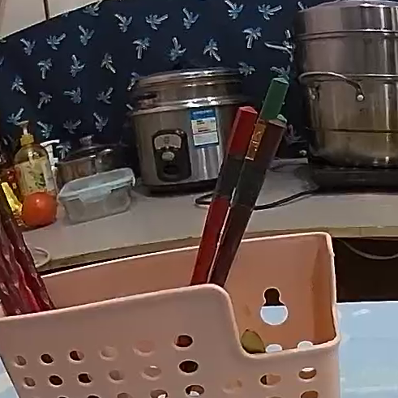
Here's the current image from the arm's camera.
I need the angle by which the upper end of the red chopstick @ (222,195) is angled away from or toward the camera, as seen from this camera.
toward by 16 degrees
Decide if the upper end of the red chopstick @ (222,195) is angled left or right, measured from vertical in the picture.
right
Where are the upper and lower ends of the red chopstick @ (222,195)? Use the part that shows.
(250,106) and (197,285)
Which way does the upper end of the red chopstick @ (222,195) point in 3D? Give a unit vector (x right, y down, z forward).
x=0.23, y=-0.93, z=-0.28
